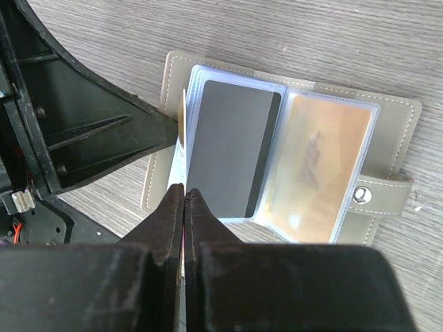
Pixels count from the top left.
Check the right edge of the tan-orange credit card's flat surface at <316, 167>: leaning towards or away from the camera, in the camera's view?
Towards.
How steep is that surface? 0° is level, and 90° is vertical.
31°.
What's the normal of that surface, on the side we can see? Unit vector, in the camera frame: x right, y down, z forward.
[-0.78, 0.01, -0.62]
